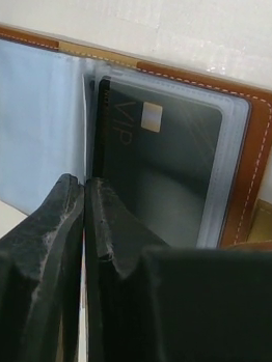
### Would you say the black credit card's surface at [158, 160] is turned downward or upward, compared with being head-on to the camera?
down

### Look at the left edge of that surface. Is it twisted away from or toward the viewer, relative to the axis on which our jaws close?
away

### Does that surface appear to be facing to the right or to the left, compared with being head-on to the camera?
left

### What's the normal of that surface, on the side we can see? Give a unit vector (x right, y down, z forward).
x=-0.51, y=0.36, z=-0.78

